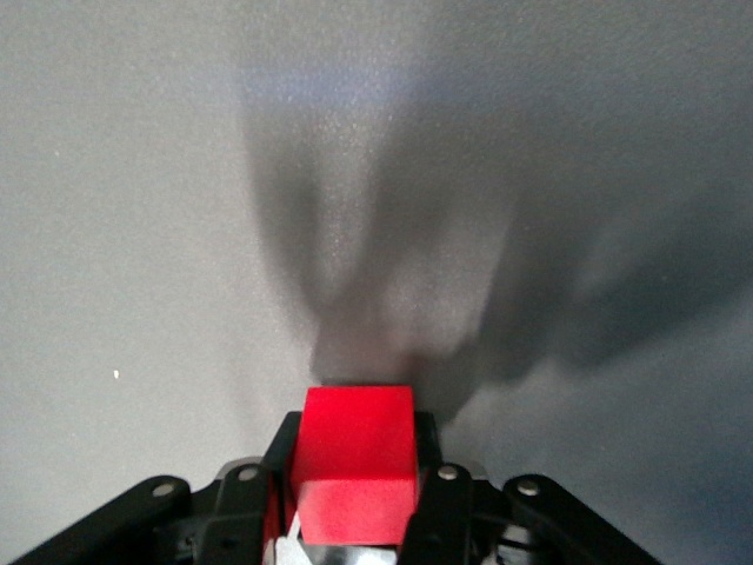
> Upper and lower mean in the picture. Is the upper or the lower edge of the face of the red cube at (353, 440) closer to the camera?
The lower edge
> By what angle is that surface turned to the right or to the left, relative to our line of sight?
To the left by 5 degrees
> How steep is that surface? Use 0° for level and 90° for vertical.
87 degrees
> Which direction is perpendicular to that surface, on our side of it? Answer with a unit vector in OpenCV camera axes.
x=-0.04, y=-0.80, z=-0.60
